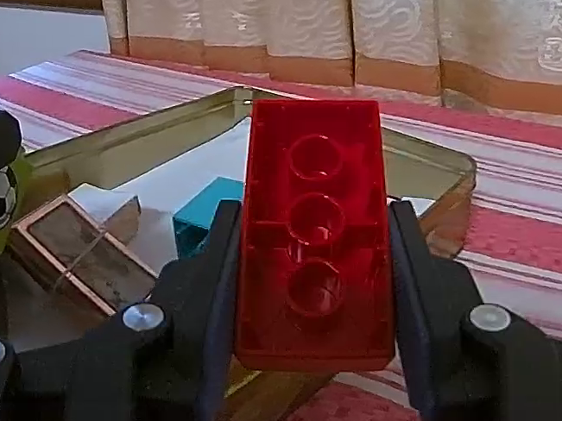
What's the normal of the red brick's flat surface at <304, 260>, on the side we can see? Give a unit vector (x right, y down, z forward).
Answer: x=-0.16, y=-0.44, z=-0.89
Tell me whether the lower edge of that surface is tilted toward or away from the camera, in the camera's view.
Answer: toward the camera
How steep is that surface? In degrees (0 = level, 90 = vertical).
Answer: 32 degrees
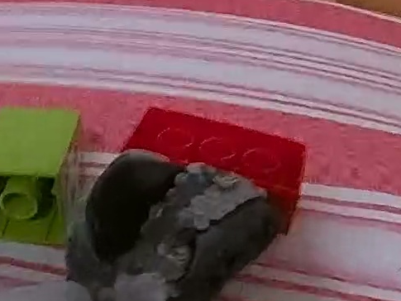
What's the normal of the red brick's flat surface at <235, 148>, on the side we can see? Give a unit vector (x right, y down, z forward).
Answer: x=0.05, y=-0.76, z=-0.65
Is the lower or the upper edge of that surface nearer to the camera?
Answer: the lower edge
